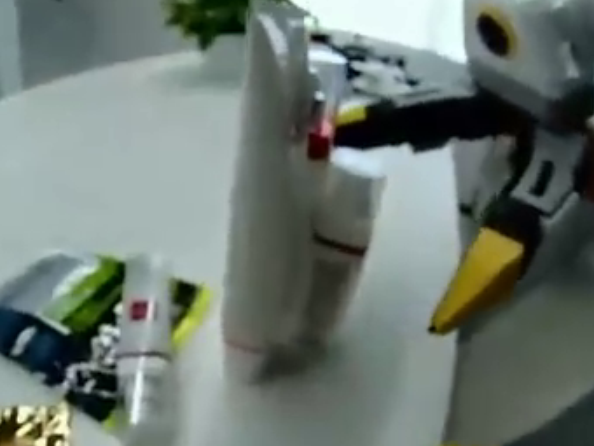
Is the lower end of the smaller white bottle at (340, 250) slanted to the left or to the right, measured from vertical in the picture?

Left.

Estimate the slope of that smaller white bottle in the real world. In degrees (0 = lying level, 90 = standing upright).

83°.

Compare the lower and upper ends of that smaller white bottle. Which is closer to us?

Upper.

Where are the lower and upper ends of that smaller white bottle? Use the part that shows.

(313, 349) and (360, 149)

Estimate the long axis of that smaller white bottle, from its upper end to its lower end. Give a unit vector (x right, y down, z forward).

(-0.15, 0.90, 0.41)

